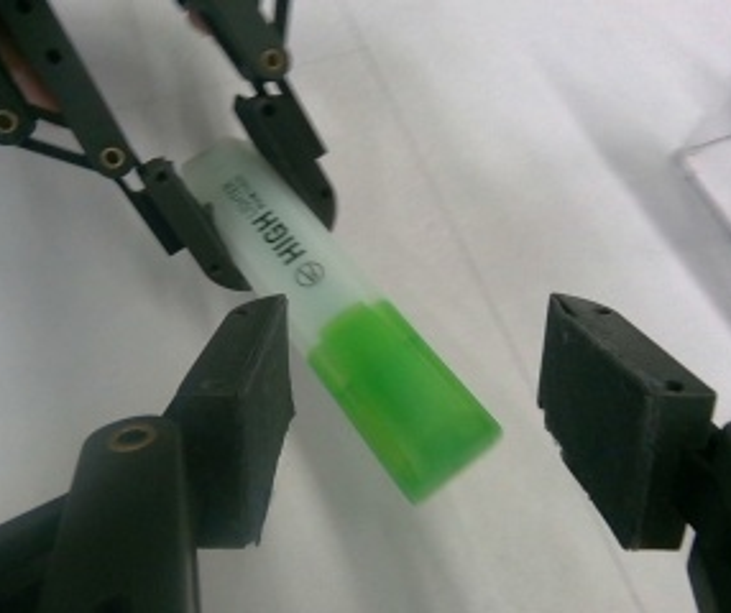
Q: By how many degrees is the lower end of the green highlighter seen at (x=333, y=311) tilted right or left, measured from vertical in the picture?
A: right by 38°
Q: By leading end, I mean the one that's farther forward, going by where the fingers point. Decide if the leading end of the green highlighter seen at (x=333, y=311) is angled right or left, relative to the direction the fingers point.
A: left
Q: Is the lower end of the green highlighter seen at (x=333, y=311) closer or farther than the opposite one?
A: closer
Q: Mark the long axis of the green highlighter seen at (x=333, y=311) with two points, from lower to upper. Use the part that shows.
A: (x=459, y=470) and (x=205, y=149)
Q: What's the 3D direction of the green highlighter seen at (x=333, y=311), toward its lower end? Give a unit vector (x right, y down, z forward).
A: [0.56, 0.67, -0.48]
